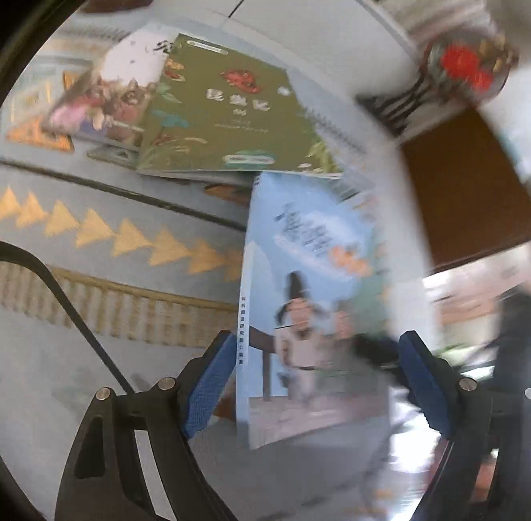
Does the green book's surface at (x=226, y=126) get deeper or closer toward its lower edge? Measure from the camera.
closer

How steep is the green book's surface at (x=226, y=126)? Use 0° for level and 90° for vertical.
4°

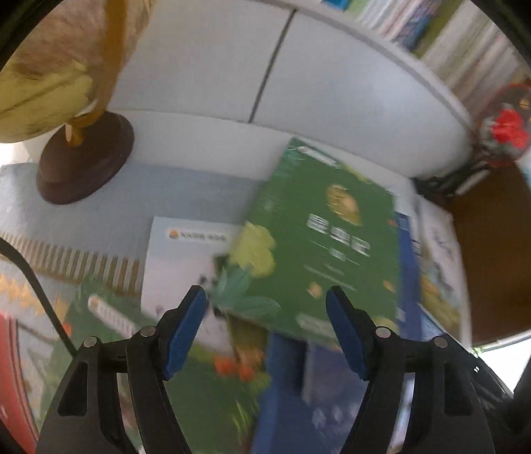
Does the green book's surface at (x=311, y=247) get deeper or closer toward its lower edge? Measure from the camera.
closer

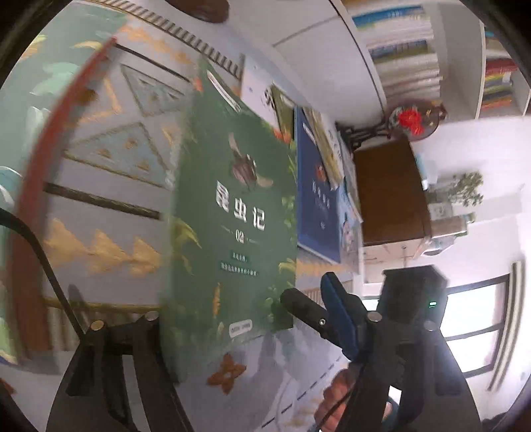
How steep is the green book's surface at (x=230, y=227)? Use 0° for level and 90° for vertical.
1°

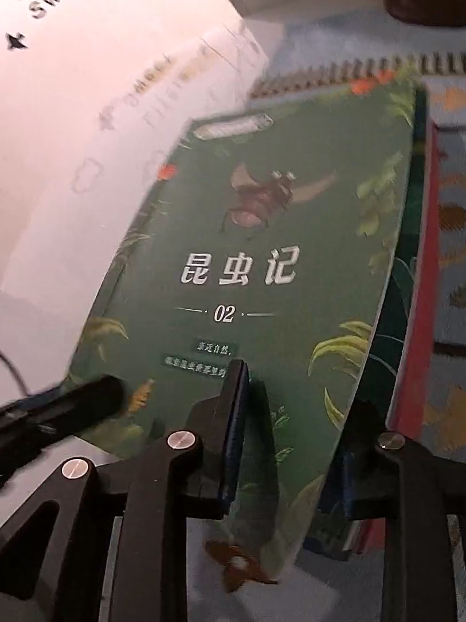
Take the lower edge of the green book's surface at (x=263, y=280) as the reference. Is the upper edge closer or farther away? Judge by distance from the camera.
farther away

